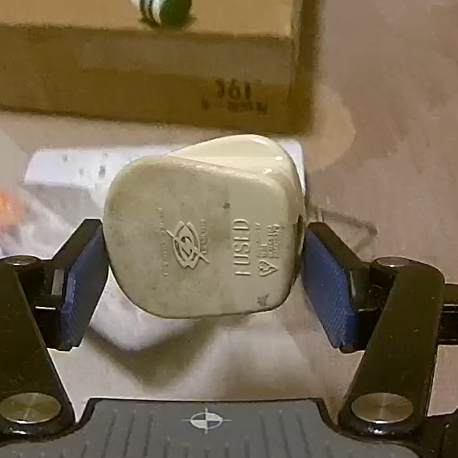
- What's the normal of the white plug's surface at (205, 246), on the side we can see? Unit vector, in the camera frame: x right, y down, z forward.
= x=-0.15, y=0.30, z=-0.94
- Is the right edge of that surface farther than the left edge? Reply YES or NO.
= NO
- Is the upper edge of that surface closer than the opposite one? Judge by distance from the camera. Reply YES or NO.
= YES
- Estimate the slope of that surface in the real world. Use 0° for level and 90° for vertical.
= 55°
